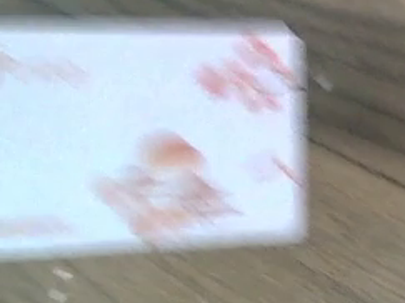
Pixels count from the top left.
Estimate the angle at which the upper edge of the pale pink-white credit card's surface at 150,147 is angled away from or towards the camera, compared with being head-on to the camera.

away by 13°

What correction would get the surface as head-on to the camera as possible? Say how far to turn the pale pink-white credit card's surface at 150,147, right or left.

turn it right by 16°

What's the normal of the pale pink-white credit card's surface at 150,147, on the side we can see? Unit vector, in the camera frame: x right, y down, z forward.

(-0.20, -0.21, -0.96)

